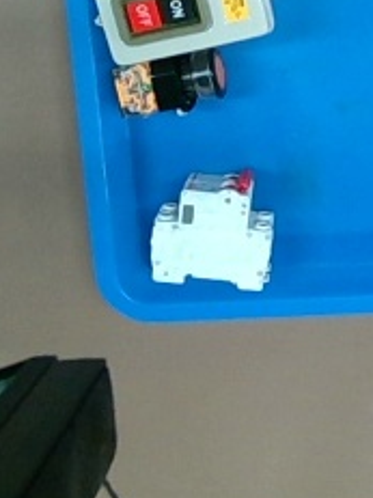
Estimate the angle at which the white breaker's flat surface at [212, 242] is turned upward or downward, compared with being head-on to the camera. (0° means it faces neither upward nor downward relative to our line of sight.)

20 deg down

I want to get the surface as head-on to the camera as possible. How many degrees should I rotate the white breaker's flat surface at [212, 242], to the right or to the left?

Turn it 7 deg right

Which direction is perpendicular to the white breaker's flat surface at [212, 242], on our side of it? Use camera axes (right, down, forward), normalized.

(-0.14, 0.35, -0.93)

